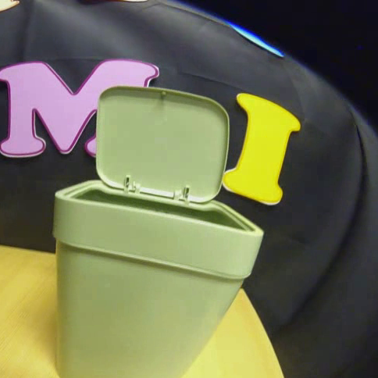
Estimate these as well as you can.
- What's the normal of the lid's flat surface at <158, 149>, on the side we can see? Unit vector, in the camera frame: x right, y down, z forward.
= (0.08, 0.13, -0.99)
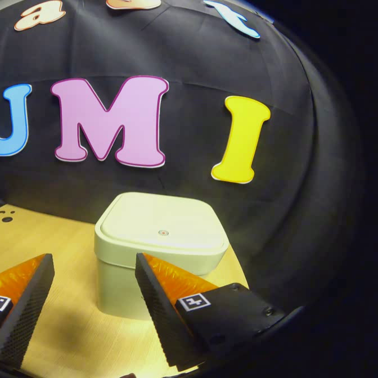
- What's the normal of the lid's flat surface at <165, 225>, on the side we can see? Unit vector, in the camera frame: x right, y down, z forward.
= (0.18, -0.94, -0.30)
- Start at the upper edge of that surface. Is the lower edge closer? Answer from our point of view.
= yes
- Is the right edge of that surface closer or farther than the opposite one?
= farther
